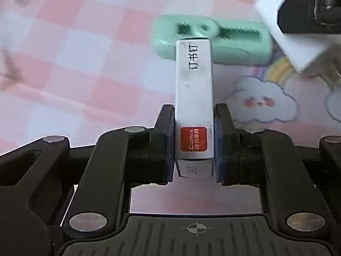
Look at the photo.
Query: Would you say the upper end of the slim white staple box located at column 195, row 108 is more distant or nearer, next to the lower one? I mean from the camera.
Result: More distant.
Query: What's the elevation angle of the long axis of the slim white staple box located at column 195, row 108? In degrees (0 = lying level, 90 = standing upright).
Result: 6 degrees.
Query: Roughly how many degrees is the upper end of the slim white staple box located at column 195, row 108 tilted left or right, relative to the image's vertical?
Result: Left by 1 degree.
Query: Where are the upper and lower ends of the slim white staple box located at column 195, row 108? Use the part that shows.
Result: column 193, row 37 and column 197, row 180
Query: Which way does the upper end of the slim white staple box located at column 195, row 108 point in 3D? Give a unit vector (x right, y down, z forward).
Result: x=0.02, y=-0.88, z=0.47
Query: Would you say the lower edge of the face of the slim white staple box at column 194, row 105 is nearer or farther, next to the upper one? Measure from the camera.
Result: Nearer.
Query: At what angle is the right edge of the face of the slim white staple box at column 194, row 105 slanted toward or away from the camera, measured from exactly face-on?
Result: Toward by 2 degrees.
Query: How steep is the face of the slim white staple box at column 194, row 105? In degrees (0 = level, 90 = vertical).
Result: 11 degrees.
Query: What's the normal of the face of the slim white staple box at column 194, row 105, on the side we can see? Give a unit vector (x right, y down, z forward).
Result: x=-0.08, y=-0.47, z=-0.88
